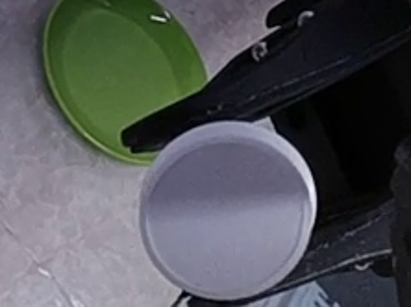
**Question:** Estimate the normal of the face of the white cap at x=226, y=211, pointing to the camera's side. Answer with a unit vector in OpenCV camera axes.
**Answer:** x=-0.11, y=0.07, z=-0.99

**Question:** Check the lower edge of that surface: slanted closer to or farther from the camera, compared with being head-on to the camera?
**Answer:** farther

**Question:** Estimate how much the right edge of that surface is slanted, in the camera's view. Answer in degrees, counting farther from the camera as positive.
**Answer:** -4

